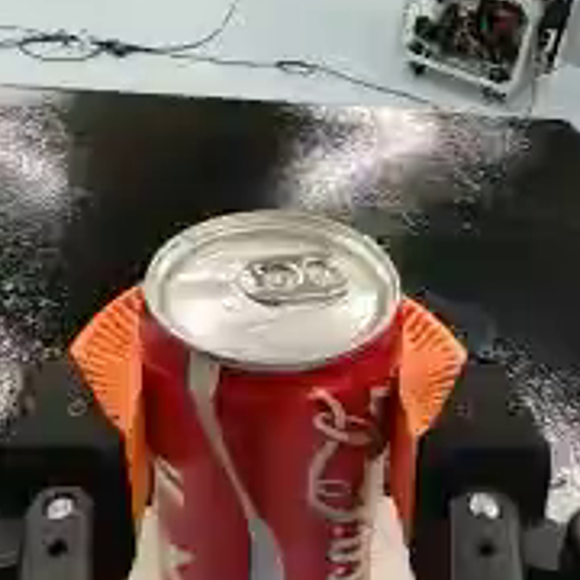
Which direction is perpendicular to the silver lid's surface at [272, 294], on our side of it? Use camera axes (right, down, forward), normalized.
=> x=0.06, y=-0.76, z=-0.65
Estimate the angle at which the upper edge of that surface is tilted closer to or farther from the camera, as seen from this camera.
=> farther from the camera by 49°
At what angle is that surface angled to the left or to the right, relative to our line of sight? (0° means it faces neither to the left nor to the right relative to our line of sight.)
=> to the right by 4°
